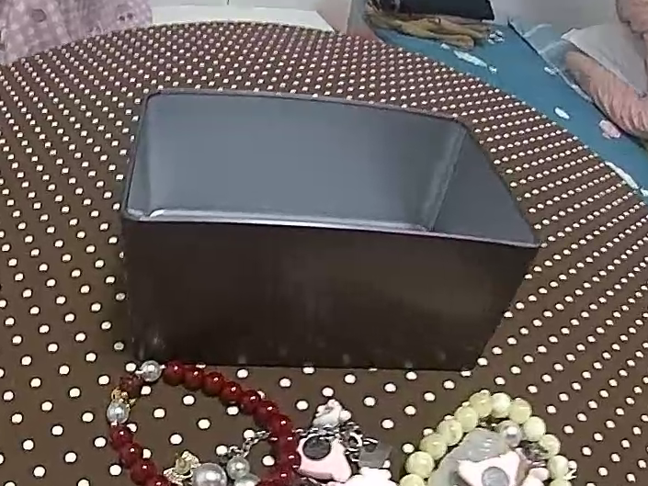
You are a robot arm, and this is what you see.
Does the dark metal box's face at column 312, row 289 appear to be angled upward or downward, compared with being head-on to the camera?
Downward
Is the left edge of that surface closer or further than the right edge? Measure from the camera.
Closer
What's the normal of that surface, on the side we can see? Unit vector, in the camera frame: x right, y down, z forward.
(0.13, 0.63, -0.76)
